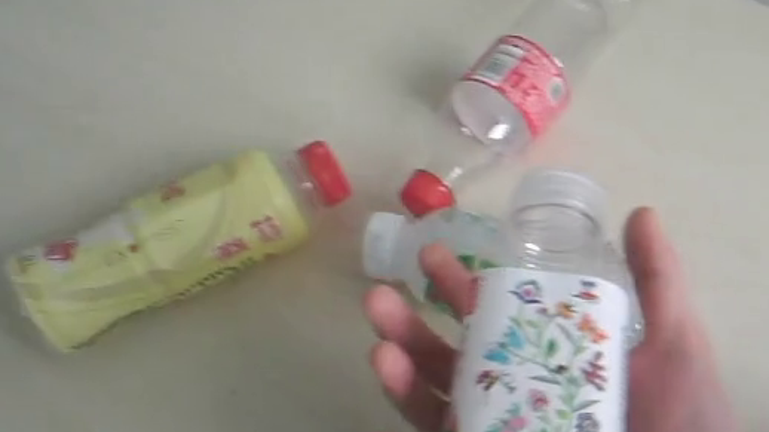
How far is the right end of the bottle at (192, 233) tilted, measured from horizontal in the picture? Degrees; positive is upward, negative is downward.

25

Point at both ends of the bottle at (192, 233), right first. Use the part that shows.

(339, 164) and (24, 313)

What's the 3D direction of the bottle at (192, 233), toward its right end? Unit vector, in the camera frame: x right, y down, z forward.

x=0.88, y=-0.45, z=0.14

